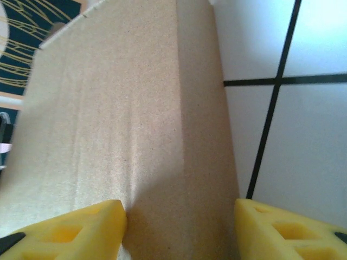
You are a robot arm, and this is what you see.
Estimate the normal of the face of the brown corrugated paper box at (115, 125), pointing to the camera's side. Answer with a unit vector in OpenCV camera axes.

[-0.60, -0.26, -0.75]

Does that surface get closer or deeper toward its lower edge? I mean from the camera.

closer

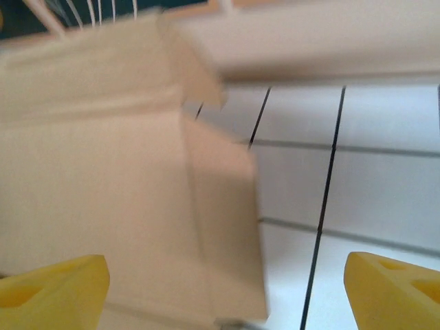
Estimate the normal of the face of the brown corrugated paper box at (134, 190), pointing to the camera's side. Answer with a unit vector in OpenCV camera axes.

[-0.37, 0.26, -0.89]

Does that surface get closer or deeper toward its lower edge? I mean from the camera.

deeper

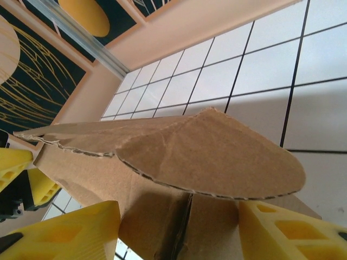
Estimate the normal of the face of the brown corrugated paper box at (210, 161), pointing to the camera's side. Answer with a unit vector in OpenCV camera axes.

[0.02, -0.70, -0.71]

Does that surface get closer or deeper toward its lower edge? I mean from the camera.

closer

